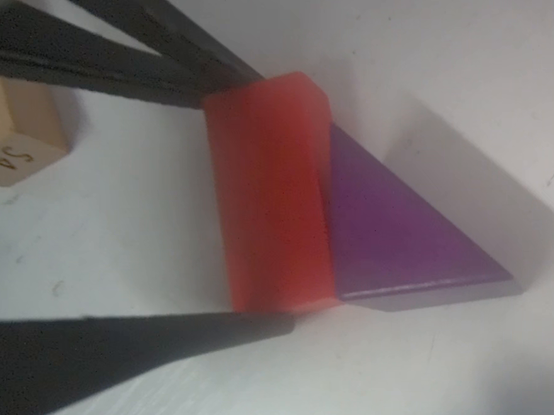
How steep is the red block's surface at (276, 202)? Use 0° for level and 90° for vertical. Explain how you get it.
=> Normal (right, down, forward): (-0.55, -0.22, -0.80)
Up: (-0.48, -0.26, -0.84)
Result: 5 deg
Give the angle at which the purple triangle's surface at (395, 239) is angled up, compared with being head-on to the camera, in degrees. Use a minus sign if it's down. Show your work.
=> Normal (right, down, forward): (-0.49, -0.36, -0.79)
Result: 19
